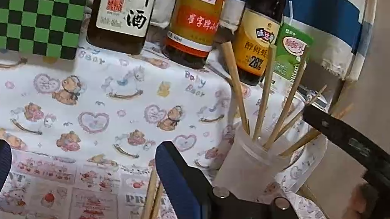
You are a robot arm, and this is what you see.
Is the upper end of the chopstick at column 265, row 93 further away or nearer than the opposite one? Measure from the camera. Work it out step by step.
Ends: upper column 272, row 44; lower column 254, row 141
Axis, lower to upper (right, down, forward): (0.03, -0.81, -0.58)
Result: nearer
